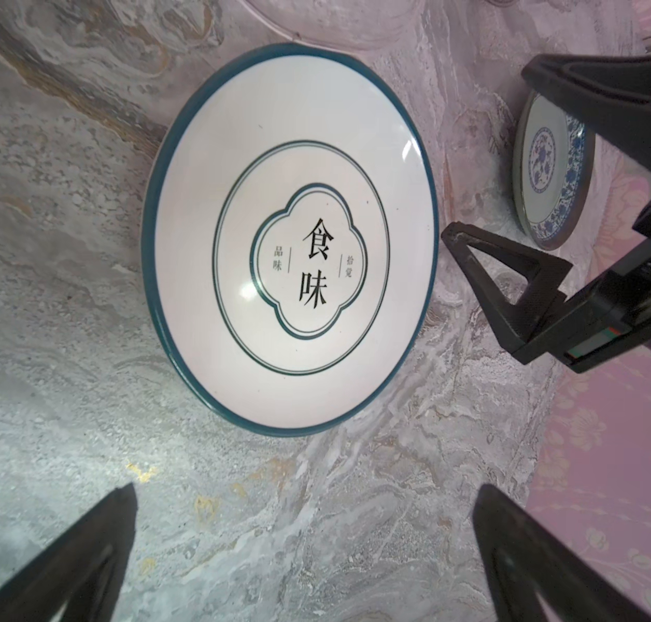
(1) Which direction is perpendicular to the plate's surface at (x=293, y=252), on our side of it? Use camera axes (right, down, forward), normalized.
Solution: [0.61, 0.18, -0.77]
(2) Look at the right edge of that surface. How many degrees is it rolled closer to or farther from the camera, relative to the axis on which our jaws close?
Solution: 34 deg farther
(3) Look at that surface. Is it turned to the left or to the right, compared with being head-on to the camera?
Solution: right
